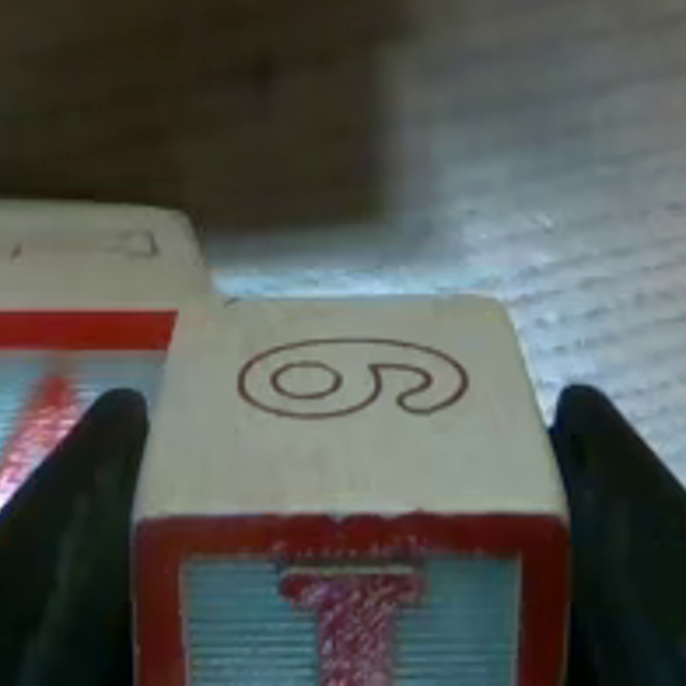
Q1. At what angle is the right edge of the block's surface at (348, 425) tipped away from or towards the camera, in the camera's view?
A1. 0 degrees

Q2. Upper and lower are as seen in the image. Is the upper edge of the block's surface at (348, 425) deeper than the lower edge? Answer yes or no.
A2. yes

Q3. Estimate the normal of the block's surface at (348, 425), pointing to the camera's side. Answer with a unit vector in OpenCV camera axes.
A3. [0.00, -0.84, -0.54]

